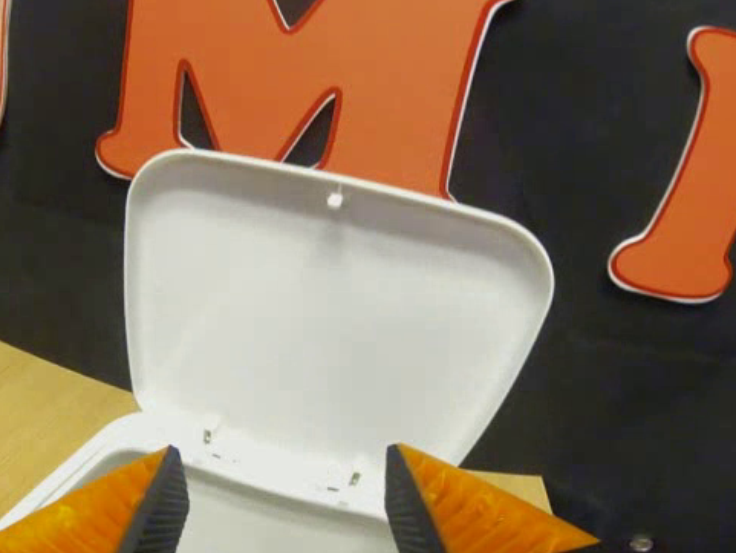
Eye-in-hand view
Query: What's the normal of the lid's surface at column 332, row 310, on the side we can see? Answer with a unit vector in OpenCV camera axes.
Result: [-0.17, 0.41, -0.90]
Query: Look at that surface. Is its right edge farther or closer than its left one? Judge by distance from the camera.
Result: closer
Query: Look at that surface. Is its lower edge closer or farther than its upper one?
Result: farther
